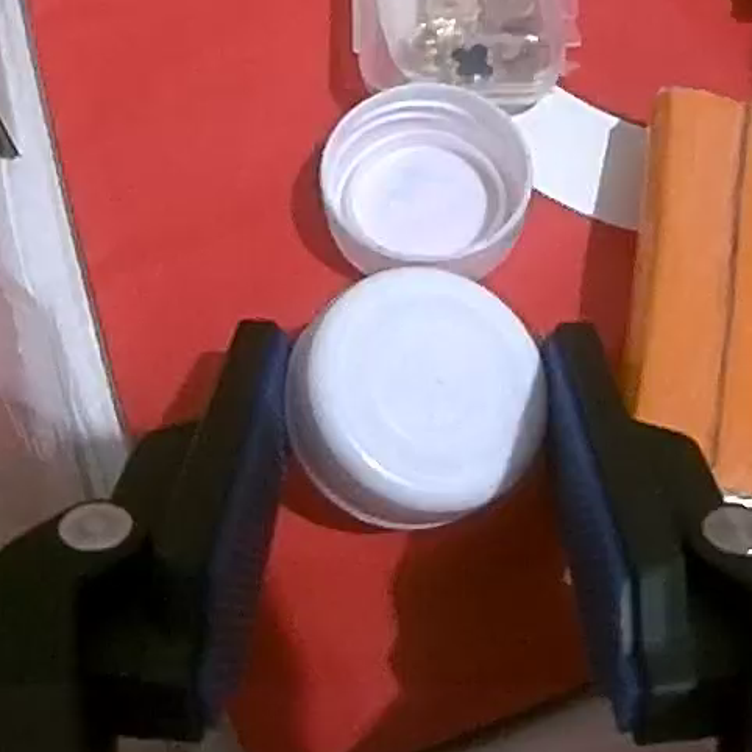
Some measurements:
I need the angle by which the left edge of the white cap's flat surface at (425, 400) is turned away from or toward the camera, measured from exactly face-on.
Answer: toward by 7 degrees
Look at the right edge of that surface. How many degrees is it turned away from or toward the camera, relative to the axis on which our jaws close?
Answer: away by 5 degrees
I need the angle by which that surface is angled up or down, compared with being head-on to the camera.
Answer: up by 19 degrees
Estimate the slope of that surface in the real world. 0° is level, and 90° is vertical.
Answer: 8 degrees
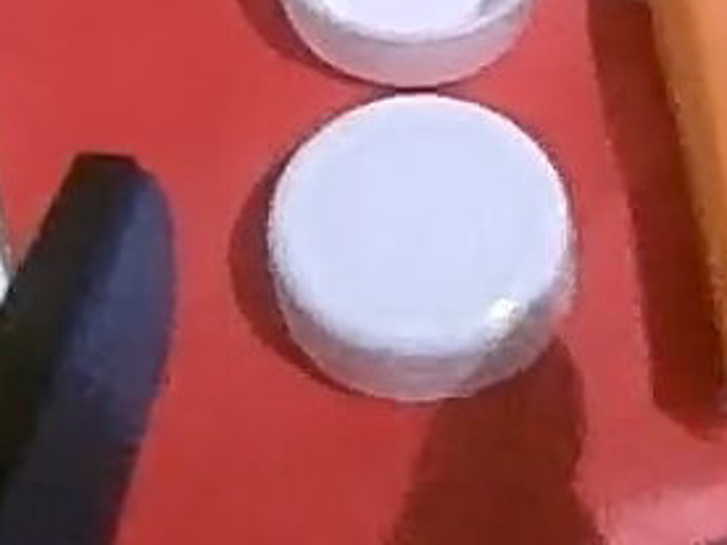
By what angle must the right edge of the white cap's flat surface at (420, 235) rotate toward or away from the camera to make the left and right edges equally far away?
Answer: turn it away from the camera by 3 degrees
